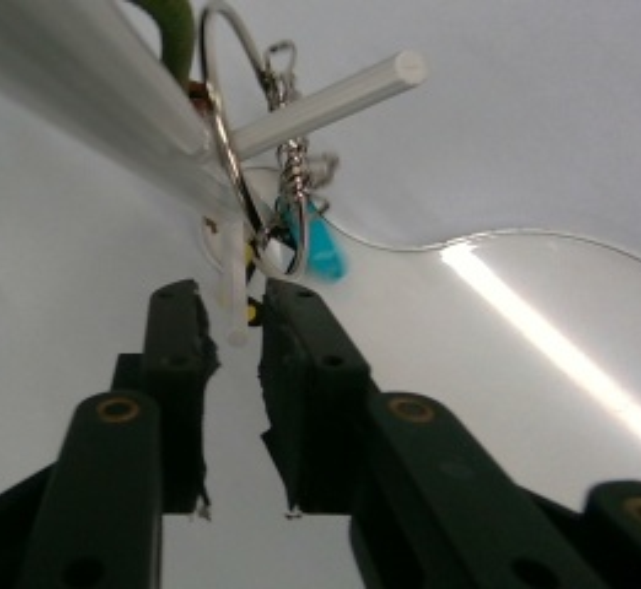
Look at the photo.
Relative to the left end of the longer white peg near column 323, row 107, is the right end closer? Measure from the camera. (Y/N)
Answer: Y
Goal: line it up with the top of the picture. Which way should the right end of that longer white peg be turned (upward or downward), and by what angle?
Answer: turn it down by 25 degrees
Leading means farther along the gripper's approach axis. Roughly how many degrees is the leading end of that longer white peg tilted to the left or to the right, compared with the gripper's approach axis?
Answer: left by 43 degrees
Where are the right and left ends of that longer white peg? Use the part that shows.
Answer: column 424, row 60 and column 234, row 148
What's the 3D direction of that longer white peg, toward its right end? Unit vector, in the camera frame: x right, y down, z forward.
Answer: (0.81, -0.13, -0.57)
